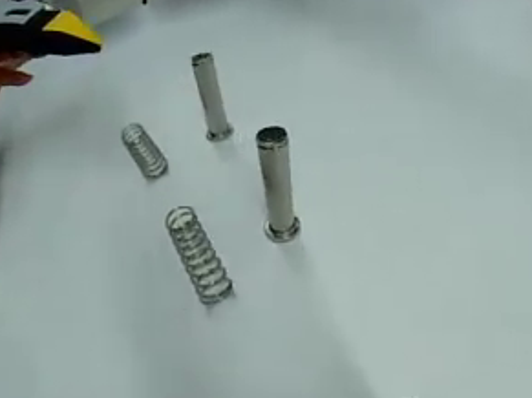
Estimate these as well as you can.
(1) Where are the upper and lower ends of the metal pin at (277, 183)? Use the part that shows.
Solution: (270, 126) and (284, 241)
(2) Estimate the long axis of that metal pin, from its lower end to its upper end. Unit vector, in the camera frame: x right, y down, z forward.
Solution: [-0.11, -0.68, -0.73]
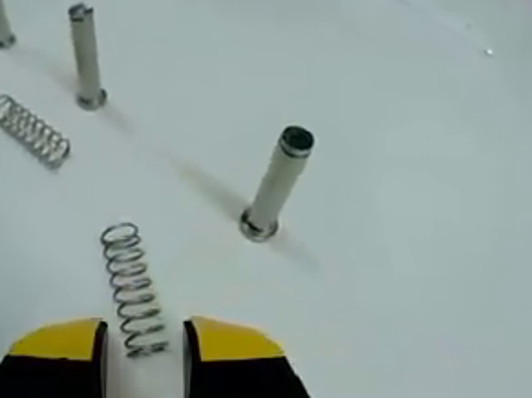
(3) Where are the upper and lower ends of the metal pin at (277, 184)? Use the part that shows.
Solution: (301, 127) and (251, 239)
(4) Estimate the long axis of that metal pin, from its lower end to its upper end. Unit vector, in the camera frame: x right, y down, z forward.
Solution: [0.24, -0.53, -0.81]
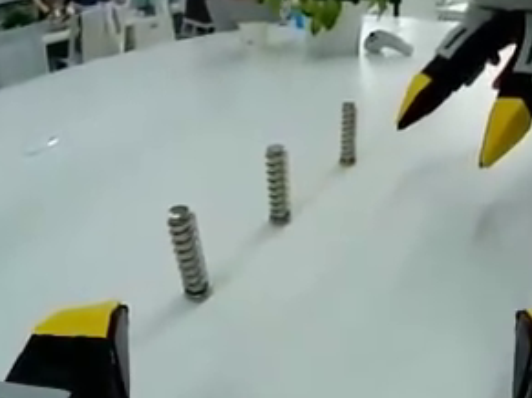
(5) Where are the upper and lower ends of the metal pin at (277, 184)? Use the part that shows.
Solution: (275, 145) and (280, 224)
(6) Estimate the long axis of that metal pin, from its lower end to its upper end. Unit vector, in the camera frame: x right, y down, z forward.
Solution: [-0.06, -0.85, -0.53]
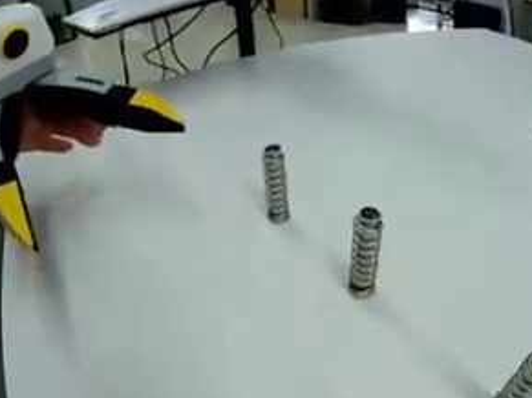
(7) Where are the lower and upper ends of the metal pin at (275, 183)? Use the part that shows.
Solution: (279, 222) and (272, 144)
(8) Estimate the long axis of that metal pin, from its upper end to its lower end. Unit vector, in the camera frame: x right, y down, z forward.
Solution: [0.09, 0.81, 0.58]
